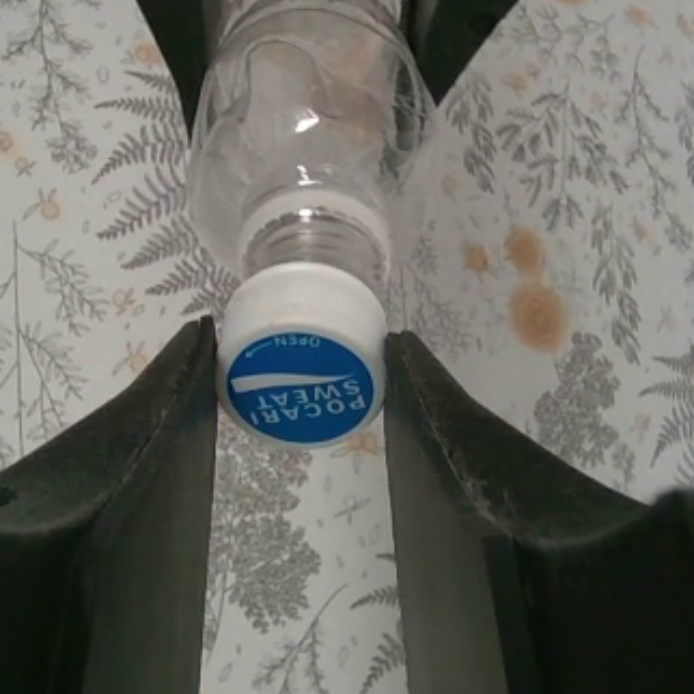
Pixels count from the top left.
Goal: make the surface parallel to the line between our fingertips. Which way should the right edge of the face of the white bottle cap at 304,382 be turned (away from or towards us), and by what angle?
turn it 1° away from us
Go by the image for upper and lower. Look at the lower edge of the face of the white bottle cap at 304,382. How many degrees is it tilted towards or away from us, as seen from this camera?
37° away
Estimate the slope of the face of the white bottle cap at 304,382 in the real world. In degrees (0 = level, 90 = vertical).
51°
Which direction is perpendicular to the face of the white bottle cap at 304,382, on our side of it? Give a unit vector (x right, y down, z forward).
x=0.01, y=0.56, z=-0.83
